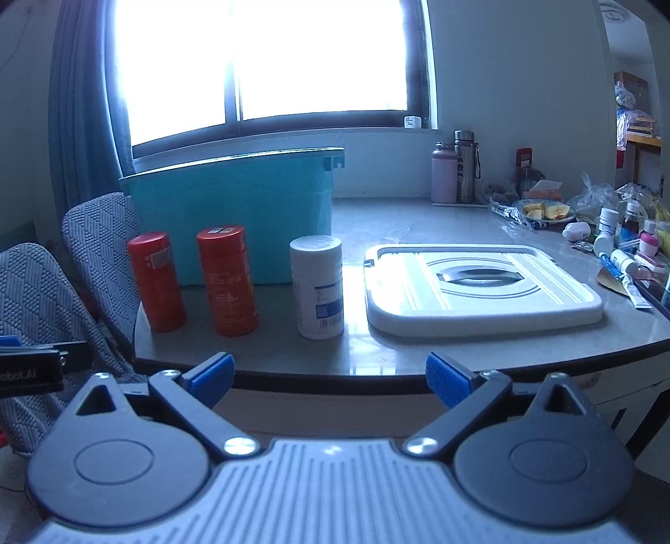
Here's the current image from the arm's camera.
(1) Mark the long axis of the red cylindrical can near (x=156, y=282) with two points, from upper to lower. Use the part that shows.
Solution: (x=147, y=233) and (x=169, y=331)
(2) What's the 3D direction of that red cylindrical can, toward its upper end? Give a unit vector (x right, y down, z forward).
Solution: [0.02, -0.92, -0.38]
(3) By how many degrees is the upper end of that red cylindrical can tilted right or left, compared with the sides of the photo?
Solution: left by 12°
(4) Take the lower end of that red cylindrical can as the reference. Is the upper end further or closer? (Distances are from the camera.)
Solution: closer
